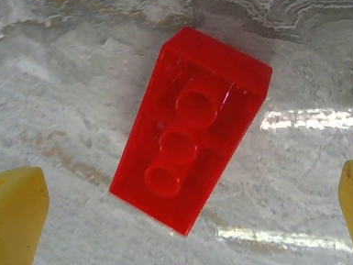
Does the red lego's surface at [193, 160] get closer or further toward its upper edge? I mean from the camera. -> closer
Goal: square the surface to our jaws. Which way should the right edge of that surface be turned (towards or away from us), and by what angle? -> turn it away from us by 19°
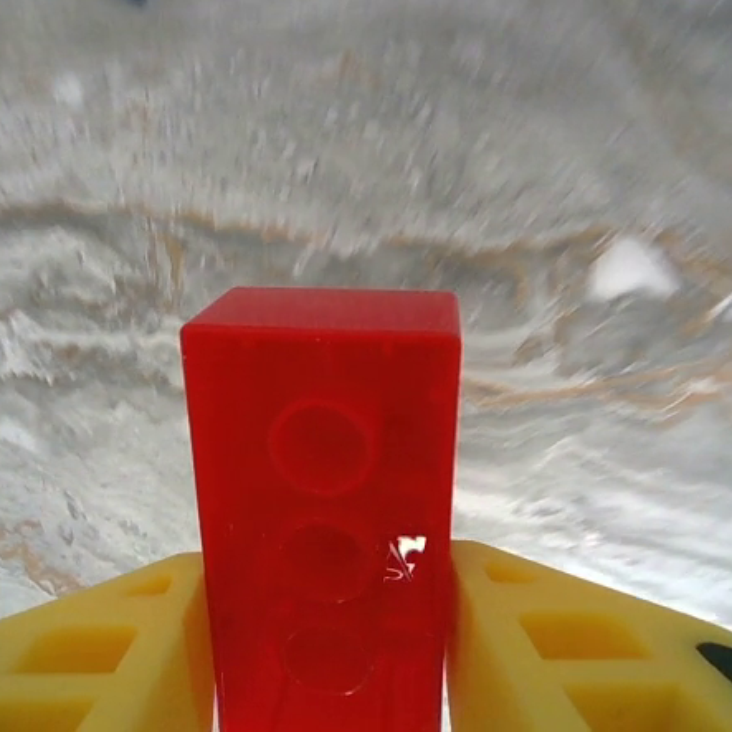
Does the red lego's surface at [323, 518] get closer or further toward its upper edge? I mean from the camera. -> closer
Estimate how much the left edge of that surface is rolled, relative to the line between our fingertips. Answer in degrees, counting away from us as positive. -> 9
